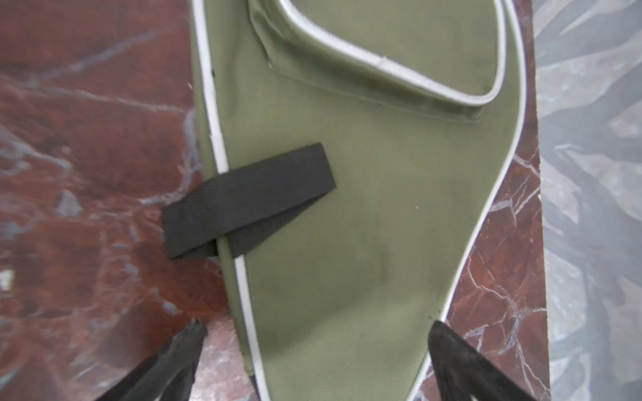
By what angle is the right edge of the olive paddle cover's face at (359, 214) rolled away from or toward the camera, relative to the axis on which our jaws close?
away by 24°
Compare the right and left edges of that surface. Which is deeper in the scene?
right
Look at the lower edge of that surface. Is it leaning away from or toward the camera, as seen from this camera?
away
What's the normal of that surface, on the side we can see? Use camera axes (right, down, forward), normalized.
[0.43, 0.08, -0.90]
